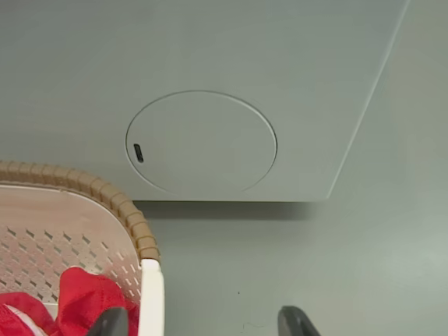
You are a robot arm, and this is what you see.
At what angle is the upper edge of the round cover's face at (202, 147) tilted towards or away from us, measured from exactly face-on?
Towards by 45 deg.
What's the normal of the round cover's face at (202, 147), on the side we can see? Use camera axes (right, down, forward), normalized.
[0.01, 0.73, -0.68]
